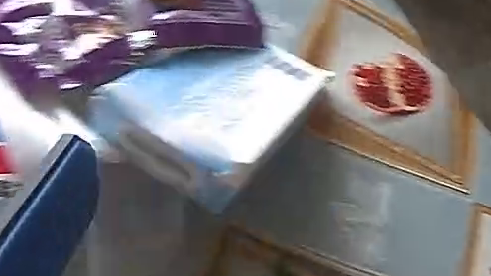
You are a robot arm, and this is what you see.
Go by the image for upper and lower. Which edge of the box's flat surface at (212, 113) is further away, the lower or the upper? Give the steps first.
Normal (right, down, forward): x=0.36, y=-0.76, z=-0.54
Result: Upper
